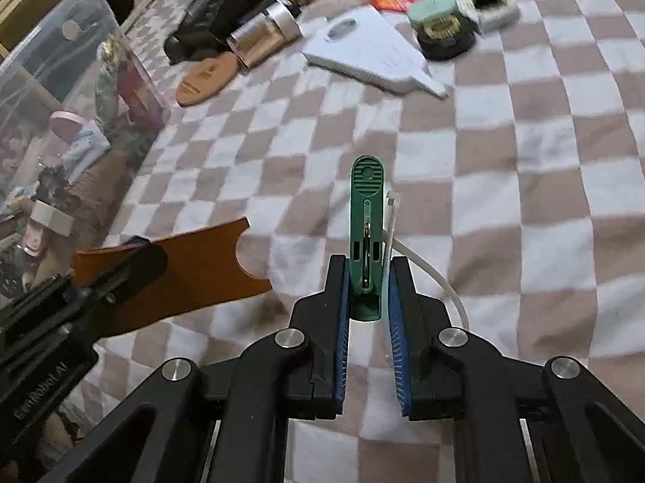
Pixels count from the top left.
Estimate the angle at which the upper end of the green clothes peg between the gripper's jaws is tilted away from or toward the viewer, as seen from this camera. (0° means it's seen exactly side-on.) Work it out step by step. Ends: upper (368, 155); lower (365, 320)
Axis, lower to upper (right, down, forward): [0.03, -1.00, 0.00]
Result: 1 degree away
